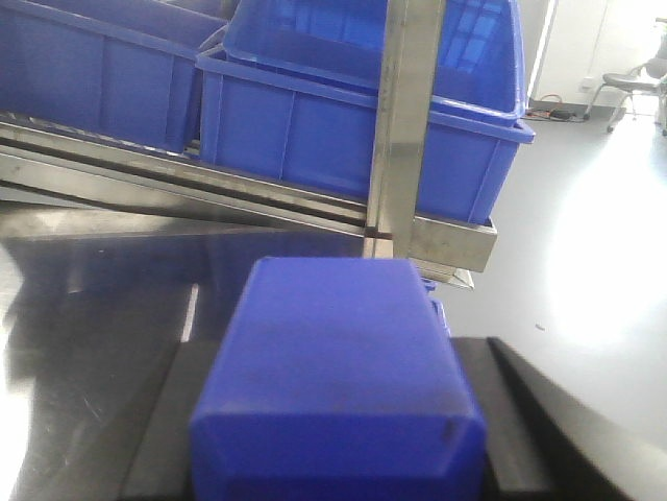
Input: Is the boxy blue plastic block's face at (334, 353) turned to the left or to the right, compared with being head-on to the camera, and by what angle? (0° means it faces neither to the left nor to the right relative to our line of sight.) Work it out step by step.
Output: Normal (right, down, forward): (-0.03, -0.92, -0.39)
Result: 3° to the left
